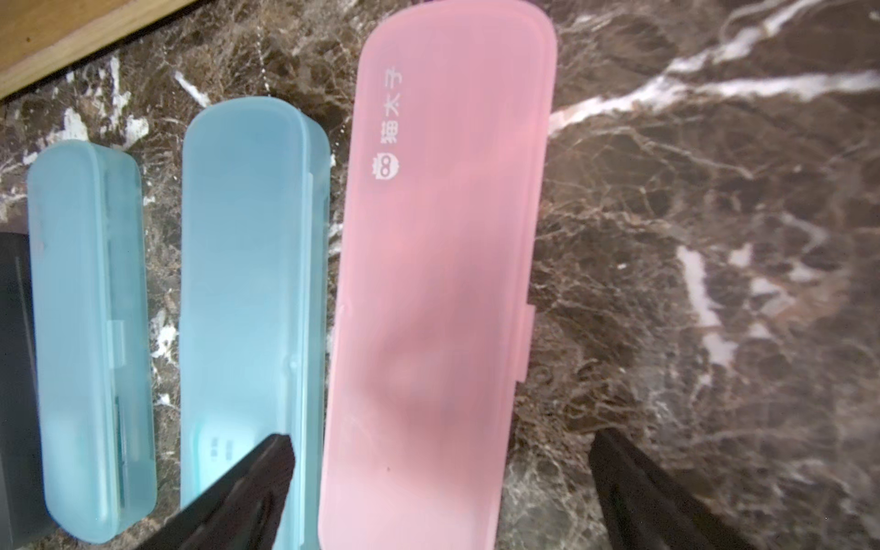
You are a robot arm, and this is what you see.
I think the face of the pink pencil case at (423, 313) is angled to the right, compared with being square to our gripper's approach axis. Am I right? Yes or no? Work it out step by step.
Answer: Normal (right, down, forward): [-0.25, 0.00, -0.97]
Fingers: [0.00, -0.44, 0.90]
Result: no
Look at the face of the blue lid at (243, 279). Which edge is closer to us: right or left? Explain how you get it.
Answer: Normal (right, down, forward): [-0.27, 0.03, -0.96]
Result: right
